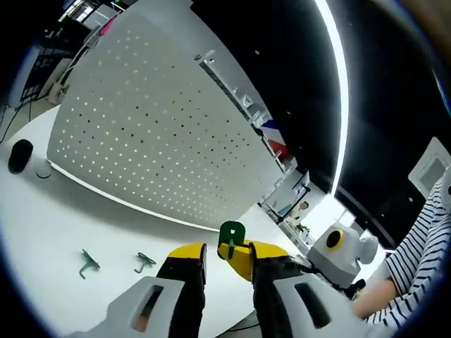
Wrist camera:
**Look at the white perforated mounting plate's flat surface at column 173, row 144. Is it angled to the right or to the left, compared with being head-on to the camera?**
right

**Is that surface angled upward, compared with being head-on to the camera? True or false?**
false

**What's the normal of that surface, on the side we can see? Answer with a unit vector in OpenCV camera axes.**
(0.46, 0.53, -0.72)

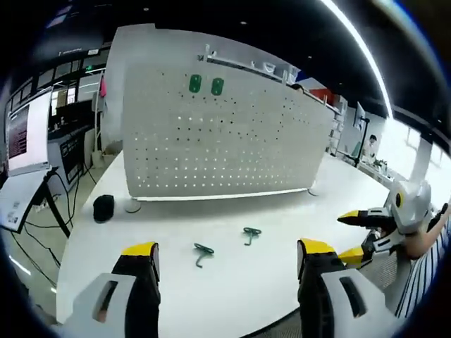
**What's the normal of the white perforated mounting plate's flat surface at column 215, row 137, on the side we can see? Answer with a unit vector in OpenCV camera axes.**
(0.31, 0.43, -0.85)

